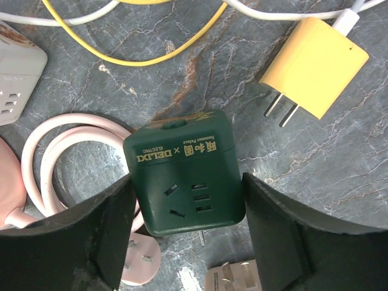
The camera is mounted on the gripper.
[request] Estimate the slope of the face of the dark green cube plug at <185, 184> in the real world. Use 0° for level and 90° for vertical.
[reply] 2°
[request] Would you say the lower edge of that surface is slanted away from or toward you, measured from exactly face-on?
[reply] away
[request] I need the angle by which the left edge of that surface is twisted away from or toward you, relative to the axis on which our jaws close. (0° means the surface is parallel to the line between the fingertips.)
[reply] 3° away
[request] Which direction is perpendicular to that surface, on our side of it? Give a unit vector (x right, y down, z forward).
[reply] x=-0.05, y=0.21, z=-0.98
